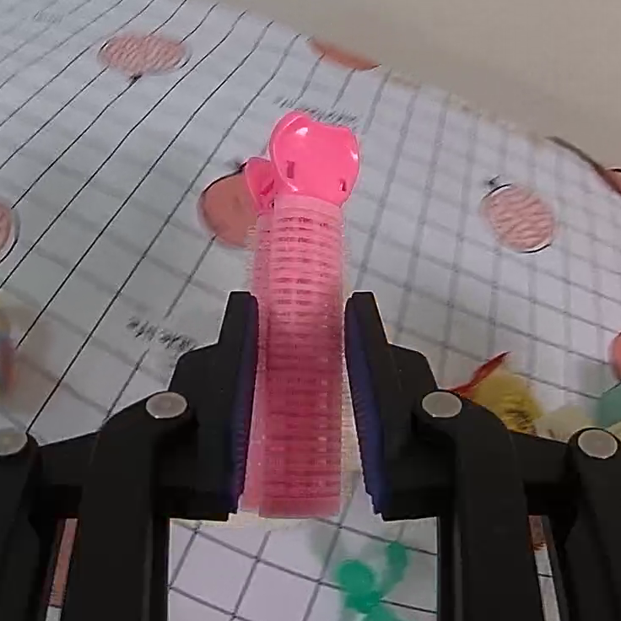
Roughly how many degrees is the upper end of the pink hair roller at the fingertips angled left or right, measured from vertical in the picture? 1 deg right.
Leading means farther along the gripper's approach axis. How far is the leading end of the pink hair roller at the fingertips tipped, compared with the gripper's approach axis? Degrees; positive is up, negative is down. 45
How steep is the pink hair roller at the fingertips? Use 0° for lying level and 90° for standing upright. 15 deg.
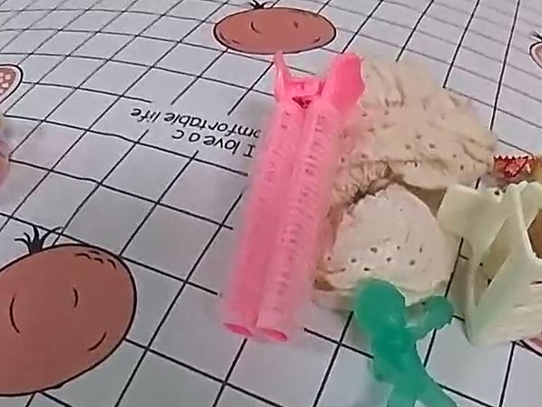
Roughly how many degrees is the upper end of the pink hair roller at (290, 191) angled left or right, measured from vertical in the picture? 15 deg right.
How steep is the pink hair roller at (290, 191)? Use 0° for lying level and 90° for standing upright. 18 deg.
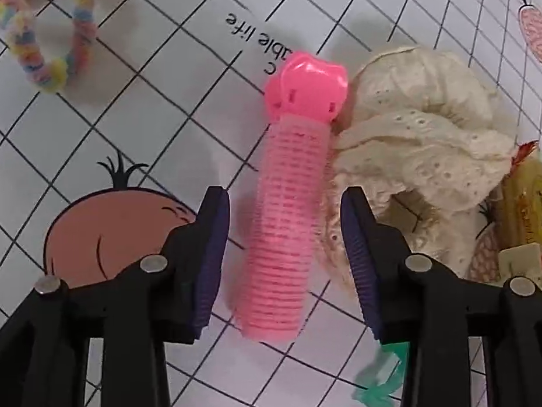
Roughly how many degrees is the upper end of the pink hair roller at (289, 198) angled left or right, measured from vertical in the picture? 10 deg right.
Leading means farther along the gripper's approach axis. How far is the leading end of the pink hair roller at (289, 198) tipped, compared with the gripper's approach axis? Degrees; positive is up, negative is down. 58
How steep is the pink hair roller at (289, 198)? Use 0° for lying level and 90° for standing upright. 4 deg.
